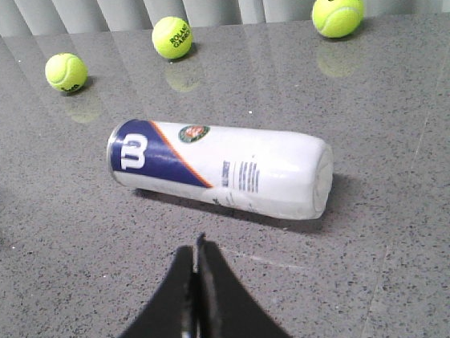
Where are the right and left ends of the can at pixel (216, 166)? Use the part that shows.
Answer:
(332, 182) and (106, 150)
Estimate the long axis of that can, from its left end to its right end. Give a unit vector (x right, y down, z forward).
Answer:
[0.90, 0.13, -0.42]
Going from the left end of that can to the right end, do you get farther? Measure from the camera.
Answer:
No.
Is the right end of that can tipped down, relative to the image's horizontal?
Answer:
Yes.
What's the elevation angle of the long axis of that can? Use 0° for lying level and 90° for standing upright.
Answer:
1 degree.
